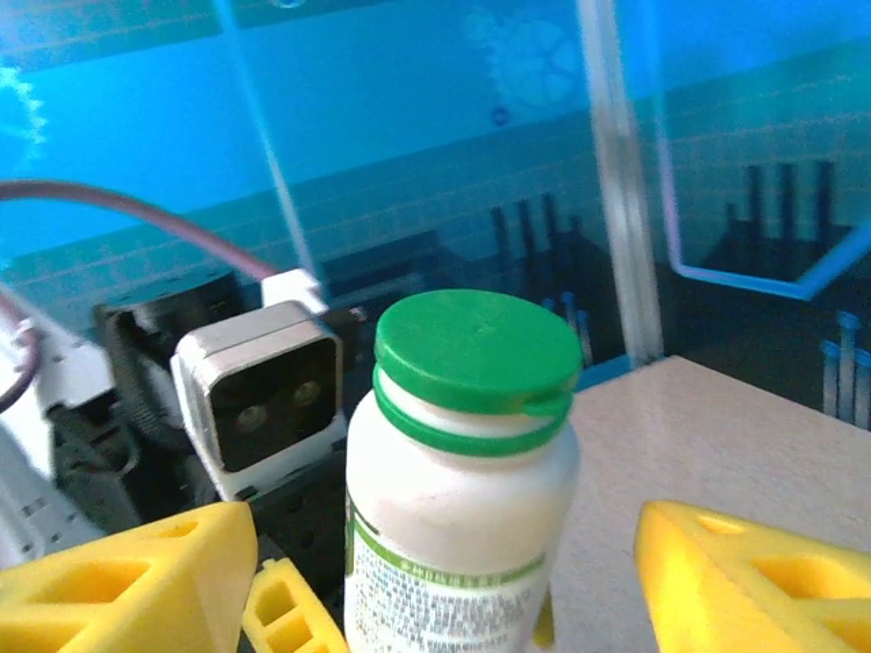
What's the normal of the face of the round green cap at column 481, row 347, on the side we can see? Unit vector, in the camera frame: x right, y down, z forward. (0.09, -0.84, -0.54)
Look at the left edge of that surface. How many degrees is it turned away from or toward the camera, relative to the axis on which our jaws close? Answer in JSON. {"direction": "toward", "degrees": 6}
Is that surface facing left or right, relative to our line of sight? right
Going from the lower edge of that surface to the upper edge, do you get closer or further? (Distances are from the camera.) further
